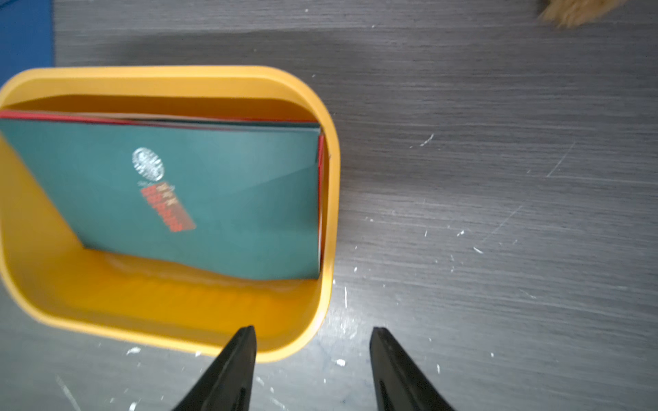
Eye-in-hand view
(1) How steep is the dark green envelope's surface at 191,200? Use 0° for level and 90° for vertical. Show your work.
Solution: Normal (right, down, forward): (-0.13, 0.51, -0.85)
Up: (-0.12, 0.10, -0.99)
Result: 25 degrees
